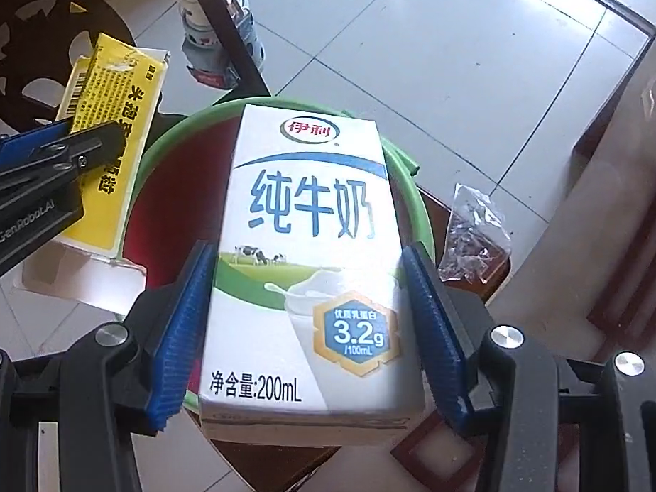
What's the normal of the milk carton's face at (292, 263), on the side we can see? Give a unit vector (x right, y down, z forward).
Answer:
x=0.15, y=-0.58, z=-0.80
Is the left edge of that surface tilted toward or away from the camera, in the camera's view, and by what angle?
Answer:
6° toward
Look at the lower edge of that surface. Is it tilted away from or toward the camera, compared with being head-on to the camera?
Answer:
toward
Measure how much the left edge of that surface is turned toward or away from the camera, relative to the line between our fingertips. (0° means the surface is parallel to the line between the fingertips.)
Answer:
7° toward
